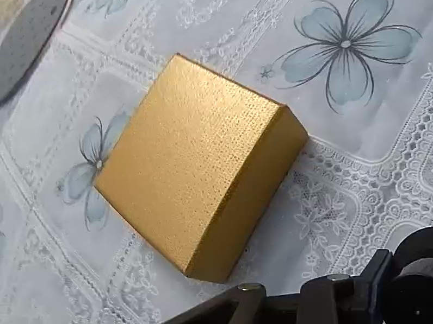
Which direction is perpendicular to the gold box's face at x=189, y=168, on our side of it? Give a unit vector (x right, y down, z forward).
(-0.50, -0.33, -0.80)
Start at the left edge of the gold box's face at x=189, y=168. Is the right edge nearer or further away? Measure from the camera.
Nearer.
